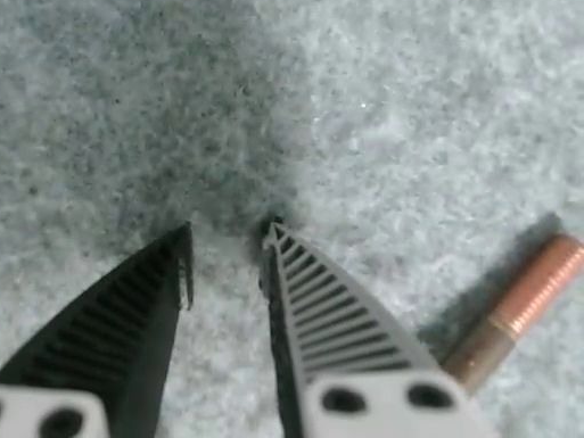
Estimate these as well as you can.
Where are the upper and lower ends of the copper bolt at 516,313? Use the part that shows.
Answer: 577,240 and 457,382
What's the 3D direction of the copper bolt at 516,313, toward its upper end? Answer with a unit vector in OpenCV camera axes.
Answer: [0.66, -0.75, 0.05]
